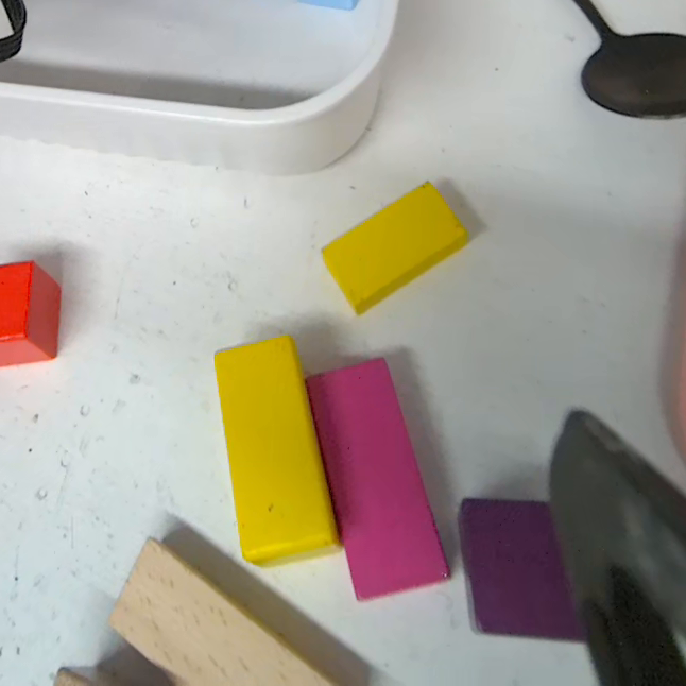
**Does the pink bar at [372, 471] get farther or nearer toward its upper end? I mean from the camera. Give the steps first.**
Ends: upper [341, 367]; lower [409, 590]
Axis, lower to upper (right, down, forward): (-0.29, -0.90, 0.31)
Result: farther

